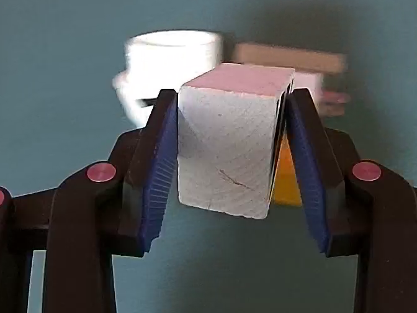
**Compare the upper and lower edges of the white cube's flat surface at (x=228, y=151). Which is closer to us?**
Upper.

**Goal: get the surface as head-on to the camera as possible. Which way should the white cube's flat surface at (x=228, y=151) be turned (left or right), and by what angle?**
Turn it right by 21°.

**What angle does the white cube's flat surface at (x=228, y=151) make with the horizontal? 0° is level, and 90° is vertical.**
55°.

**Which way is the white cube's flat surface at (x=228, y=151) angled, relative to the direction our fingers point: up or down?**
Up.

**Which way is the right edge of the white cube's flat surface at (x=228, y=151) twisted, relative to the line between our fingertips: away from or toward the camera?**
Toward.

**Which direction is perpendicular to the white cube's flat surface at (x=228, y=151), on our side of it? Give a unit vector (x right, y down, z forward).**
x=-0.36, y=0.45, z=-0.81

